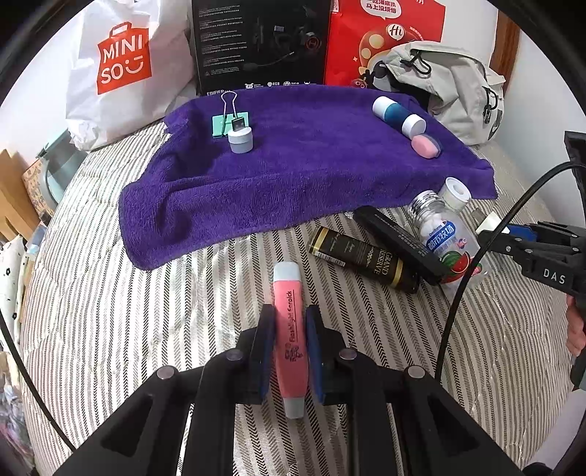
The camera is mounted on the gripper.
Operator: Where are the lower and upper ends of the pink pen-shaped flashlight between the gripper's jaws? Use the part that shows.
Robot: (295,418) and (286,261)
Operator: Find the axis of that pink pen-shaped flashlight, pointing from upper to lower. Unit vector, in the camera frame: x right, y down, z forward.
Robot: x=0.06, y=0.85, z=-0.52
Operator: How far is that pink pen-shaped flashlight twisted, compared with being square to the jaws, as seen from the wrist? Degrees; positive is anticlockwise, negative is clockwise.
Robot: 4
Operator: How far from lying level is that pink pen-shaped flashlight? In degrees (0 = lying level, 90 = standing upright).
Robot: 3°
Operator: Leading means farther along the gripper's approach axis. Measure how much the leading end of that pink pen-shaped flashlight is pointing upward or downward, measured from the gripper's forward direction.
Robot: upward by 47°
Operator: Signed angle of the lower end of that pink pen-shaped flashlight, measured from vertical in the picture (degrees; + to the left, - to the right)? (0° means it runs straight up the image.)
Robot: -3
